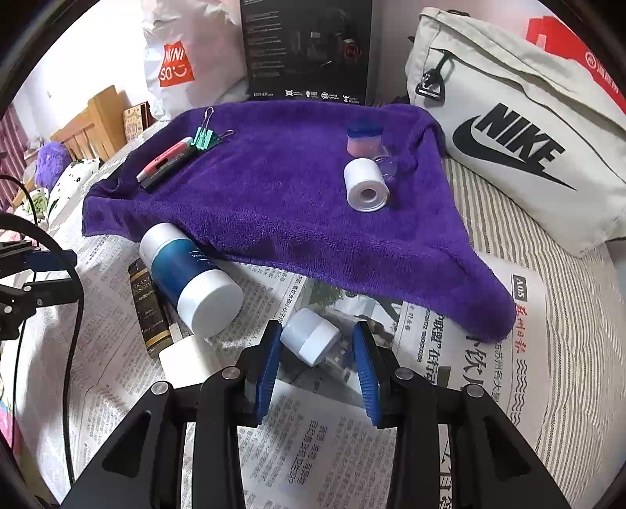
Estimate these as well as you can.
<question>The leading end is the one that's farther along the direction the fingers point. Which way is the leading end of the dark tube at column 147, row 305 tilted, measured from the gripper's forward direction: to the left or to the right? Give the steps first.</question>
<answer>Ends: upper column 134, row 253; lower column 166, row 356
Axis, lower to upper (right, down, forward): x=-0.61, y=-0.64, z=0.47
Fingers: x=0.02, y=-0.21, z=0.98
Result: Left.</answer>
